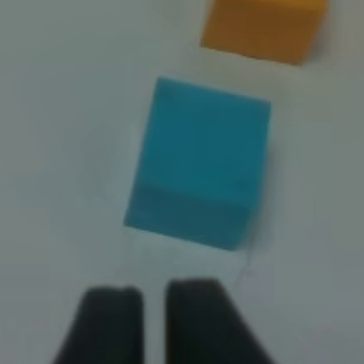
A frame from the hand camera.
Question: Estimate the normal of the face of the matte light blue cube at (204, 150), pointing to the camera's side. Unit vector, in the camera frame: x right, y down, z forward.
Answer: (0.17, -0.35, -0.92)

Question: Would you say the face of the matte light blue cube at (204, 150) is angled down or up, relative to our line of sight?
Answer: Up.

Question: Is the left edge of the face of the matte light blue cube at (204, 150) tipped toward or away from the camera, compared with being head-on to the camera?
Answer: Toward the camera.

